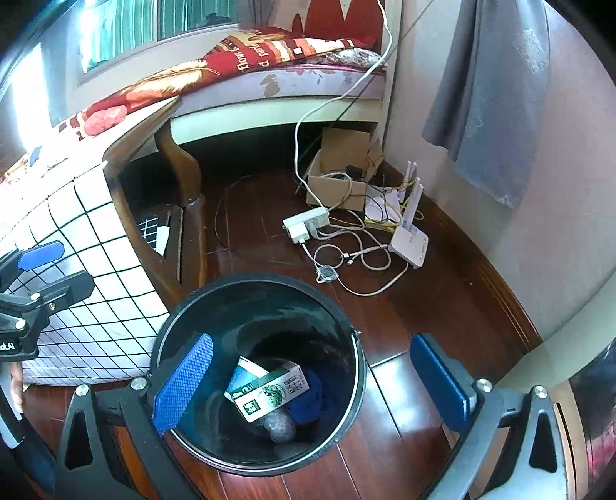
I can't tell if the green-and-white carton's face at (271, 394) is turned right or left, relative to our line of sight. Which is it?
right
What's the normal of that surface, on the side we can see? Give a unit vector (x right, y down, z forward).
x=0.48, y=-0.19, z=-0.86
